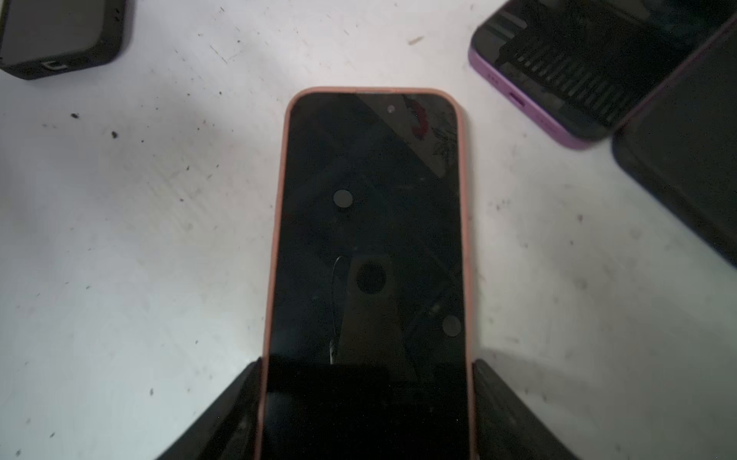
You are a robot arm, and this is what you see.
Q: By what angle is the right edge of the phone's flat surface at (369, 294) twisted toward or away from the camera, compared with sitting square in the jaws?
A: toward by 2°
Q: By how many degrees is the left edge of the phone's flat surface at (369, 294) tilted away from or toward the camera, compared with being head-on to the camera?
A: away by 2°
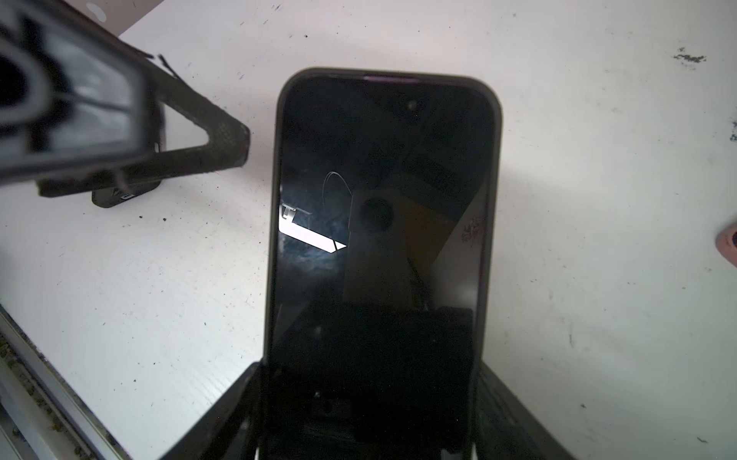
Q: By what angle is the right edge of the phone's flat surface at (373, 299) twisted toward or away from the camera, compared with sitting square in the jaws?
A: toward by 2°
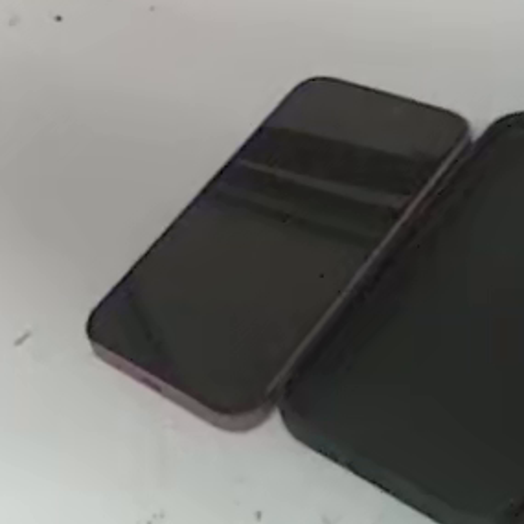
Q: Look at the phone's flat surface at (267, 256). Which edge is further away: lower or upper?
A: upper
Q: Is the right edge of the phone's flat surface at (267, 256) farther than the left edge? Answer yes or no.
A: no
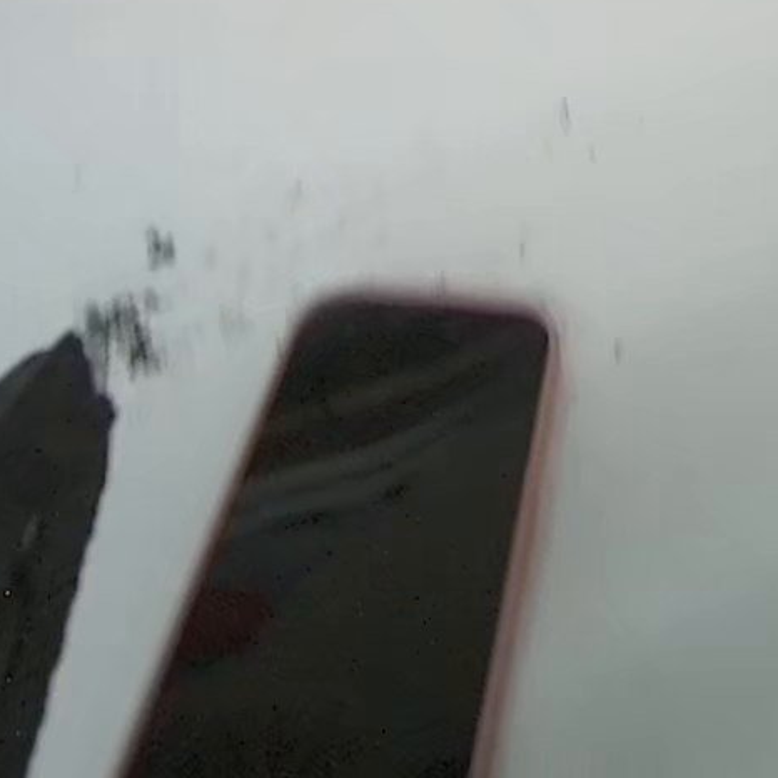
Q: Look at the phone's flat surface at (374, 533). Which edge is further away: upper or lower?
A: upper
